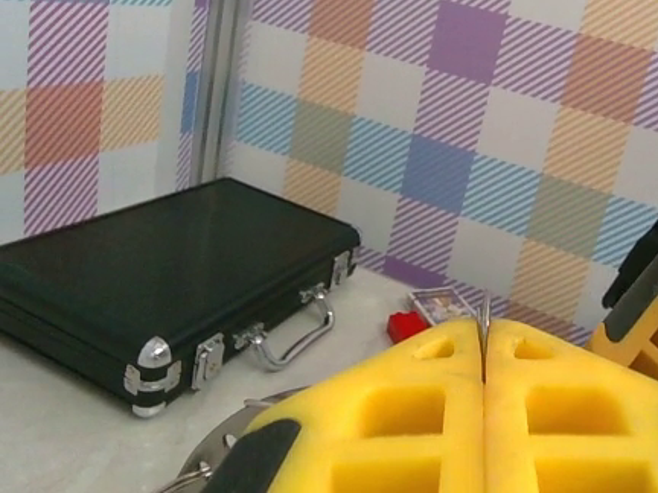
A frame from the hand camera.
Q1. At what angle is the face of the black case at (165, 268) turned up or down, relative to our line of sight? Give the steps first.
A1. Normal (right, down, forward): (0.16, -0.88, -0.45)
Result: 60 deg up

